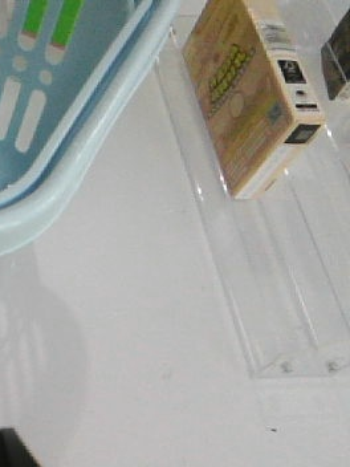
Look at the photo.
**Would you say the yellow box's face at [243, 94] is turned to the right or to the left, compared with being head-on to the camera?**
To the left

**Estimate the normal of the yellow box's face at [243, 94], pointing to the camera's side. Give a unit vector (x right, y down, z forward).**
[-0.88, -0.01, -0.47]

